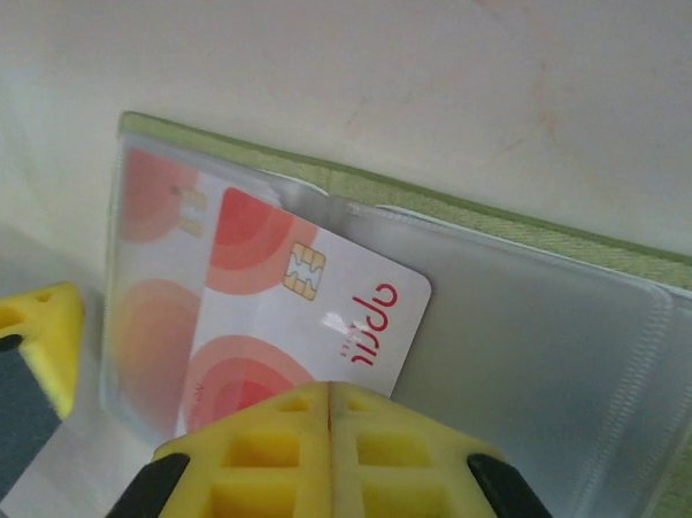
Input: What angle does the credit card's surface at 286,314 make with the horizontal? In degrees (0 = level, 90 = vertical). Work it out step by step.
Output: Normal (right, down, forward): x=-0.44, y=0.16, z=-0.88
Up: x=-0.45, y=0.18, z=-0.87
Result: 1 degree
